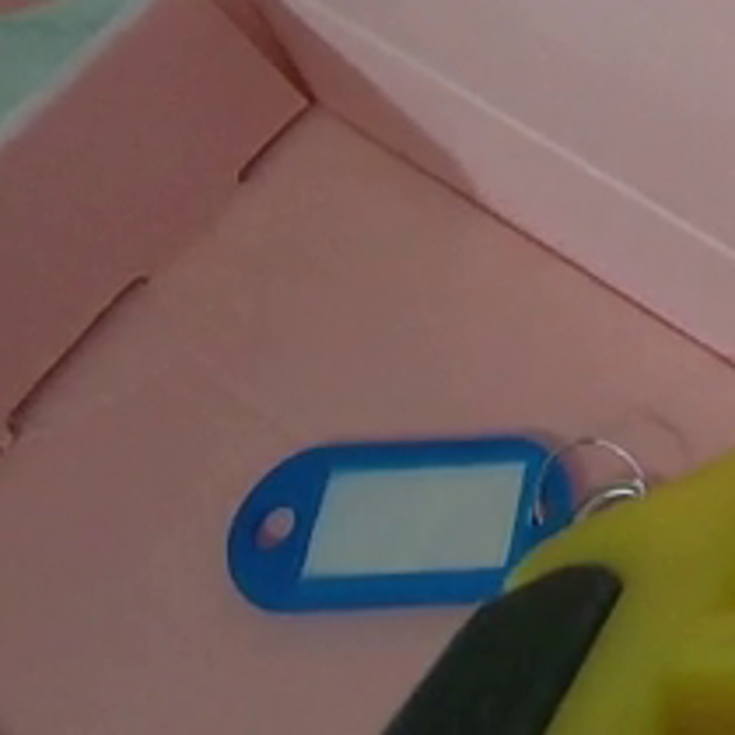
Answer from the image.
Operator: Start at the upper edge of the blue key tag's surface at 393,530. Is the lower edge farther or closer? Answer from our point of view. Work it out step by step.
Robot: Normal (right, down, forward): (-0.39, -0.26, -0.88)
Result: closer
